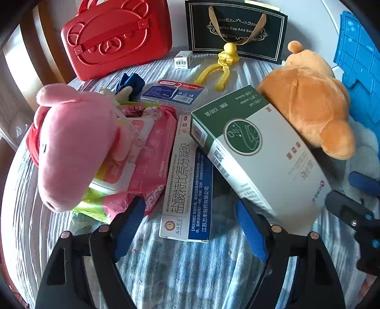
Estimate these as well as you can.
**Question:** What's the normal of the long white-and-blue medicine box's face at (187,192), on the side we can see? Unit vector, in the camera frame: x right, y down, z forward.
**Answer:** x=-0.02, y=-0.49, z=-0.87

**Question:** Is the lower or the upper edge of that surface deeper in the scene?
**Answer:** The upper edge.

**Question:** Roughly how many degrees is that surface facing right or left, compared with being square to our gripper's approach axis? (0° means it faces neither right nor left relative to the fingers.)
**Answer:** 3 deg left.

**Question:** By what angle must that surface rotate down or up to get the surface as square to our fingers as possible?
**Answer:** Turn it 42 deg down.

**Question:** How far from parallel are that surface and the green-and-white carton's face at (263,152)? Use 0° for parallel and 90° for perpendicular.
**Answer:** 7 deg.

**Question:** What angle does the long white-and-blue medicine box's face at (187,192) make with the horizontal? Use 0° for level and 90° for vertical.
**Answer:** 5 deg.

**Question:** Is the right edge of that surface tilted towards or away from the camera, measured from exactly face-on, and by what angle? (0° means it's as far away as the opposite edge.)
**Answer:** 2 deg towards the camera.

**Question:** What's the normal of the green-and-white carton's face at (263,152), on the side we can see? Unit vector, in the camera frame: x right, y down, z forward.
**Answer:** x=0.05, y=-0.40, z=-0.92

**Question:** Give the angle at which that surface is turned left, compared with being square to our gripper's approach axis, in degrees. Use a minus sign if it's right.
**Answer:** -2

